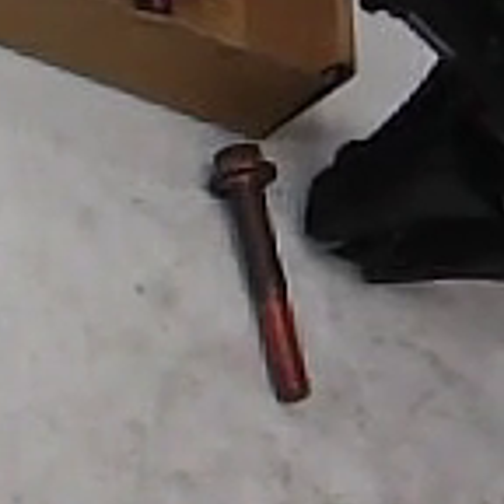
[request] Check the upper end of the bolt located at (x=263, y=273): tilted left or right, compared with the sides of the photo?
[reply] Left.
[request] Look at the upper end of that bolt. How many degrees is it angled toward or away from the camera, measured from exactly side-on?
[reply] Away by 19 degrees.
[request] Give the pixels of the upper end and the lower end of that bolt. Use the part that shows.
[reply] (x=232, y=145) and (x=295, y=402)
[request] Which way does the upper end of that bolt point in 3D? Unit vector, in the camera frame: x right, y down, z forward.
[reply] x=-0.22, y=-0.92, z=0.34
